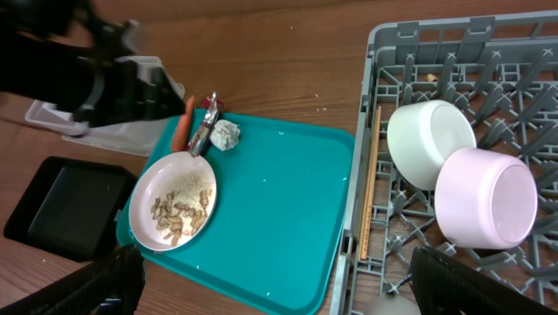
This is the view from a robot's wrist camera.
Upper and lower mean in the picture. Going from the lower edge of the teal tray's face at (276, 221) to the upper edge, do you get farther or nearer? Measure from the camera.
Farther
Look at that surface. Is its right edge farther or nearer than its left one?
Nearer
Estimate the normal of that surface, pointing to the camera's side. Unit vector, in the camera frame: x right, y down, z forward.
x=-0.30, y=-0.41, z=-0.86
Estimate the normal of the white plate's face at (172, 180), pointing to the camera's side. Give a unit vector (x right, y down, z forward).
x=-0.33, y=-0.42, z=-0.84
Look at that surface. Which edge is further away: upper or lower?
Upper
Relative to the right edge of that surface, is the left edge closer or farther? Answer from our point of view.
Farther
